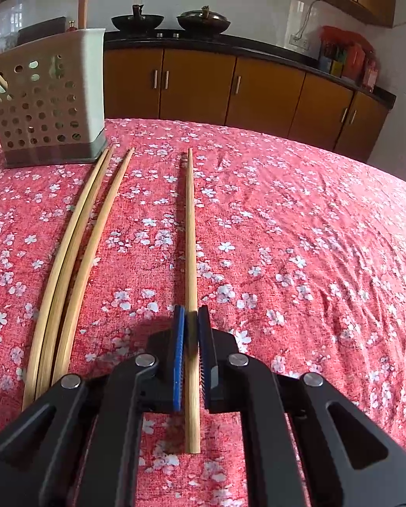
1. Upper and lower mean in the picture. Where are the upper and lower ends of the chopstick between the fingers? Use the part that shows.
(189,148) and (193,453)
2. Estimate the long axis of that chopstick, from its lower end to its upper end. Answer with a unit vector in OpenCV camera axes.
x=-0.04, y=-0.76, z=0.65
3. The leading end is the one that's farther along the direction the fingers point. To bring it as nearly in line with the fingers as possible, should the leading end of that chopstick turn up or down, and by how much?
Turn it 35 degrees down
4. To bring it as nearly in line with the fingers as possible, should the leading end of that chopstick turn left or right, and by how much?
Turn it 1 degree right
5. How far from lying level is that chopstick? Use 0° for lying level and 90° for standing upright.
1 degree
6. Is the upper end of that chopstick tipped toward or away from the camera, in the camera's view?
Away
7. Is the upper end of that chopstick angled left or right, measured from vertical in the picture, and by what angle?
1 degree left
